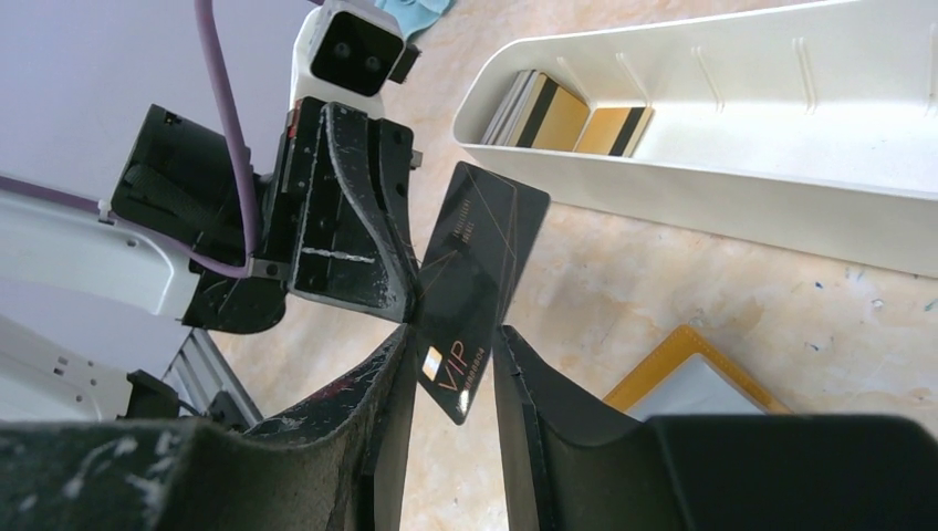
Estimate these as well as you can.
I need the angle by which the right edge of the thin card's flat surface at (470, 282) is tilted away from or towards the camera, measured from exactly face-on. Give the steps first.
Normal (right, down, forward): (-0.76, -0.16, -0.63)
Result: Towards the camera by 50 degrees
